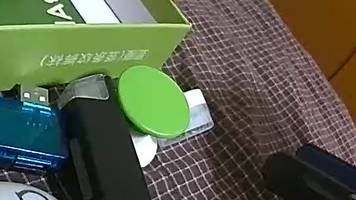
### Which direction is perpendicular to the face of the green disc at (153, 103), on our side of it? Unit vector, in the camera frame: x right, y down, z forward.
x=0.56, y=-0.54, z=-0.63

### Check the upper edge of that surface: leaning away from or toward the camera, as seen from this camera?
Away from the camera

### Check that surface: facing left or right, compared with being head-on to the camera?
Right

